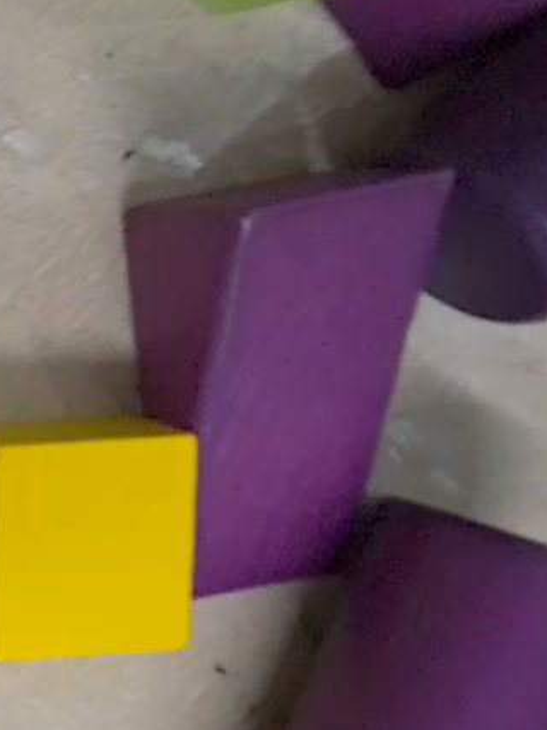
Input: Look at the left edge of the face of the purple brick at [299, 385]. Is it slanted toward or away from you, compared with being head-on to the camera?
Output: toward me
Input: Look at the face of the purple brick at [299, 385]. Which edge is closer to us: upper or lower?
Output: the upper edge
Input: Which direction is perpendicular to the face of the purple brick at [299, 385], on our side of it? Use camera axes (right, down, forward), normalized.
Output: (0.57, 0.49, -0.66)
